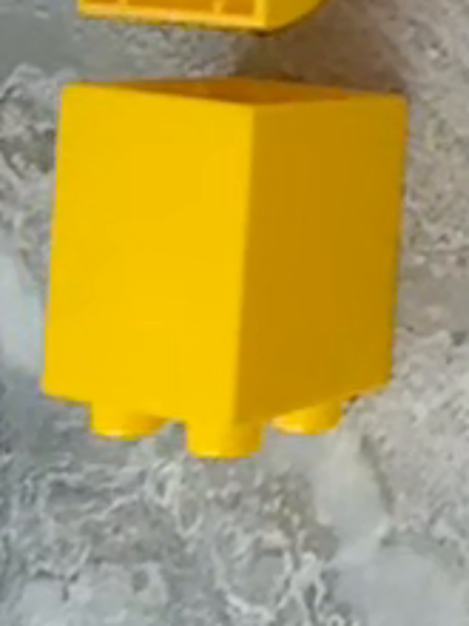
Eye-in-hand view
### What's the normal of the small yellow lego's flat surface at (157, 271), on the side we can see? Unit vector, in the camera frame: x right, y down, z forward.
[-0.65, 0.12, -0.75]

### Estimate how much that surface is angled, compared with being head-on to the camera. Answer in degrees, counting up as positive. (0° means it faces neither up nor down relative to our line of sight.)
-8

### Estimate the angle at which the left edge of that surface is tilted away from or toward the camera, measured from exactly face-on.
43 degrees away

